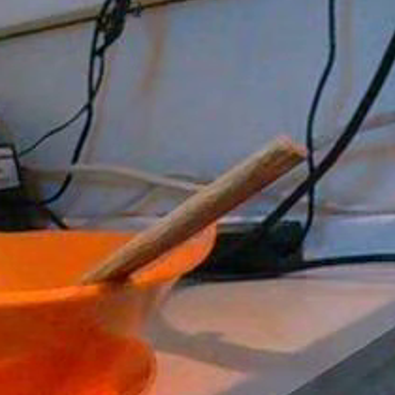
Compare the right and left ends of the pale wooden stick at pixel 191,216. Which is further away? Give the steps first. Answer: Ends: left 84,288; right 300,143
Axis, right to left (right, down, forward): x=-0.75, y=0.51, z=0.43
Result: left
